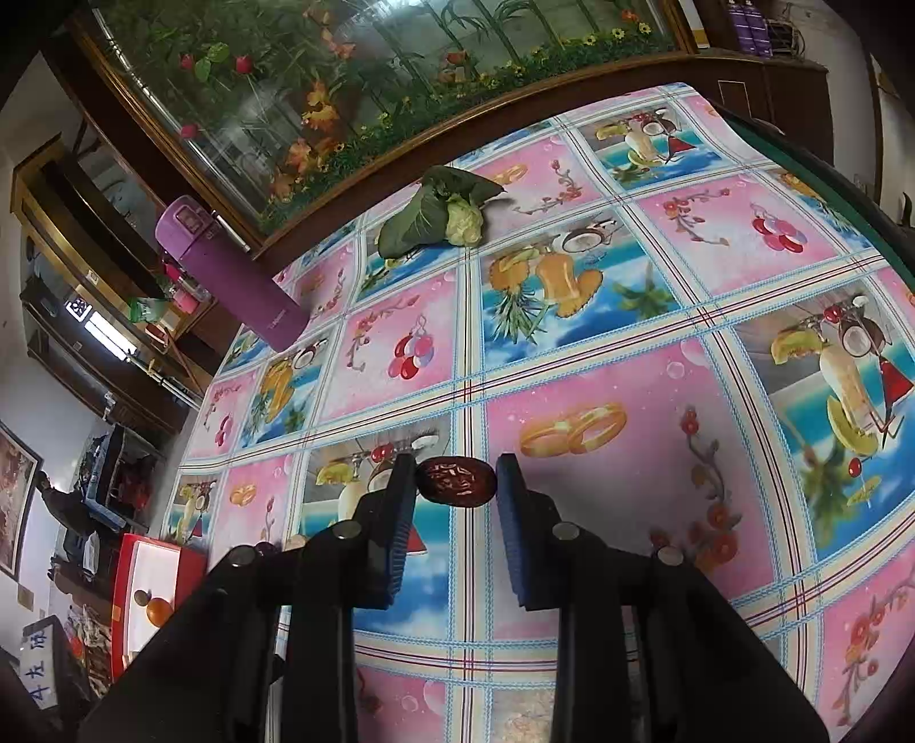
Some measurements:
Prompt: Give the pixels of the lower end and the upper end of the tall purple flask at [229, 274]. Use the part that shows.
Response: [295, 340] and [167, 207]

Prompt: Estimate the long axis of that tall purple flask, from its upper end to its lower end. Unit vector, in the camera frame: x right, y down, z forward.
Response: [0.43, 0.58, 0.70]

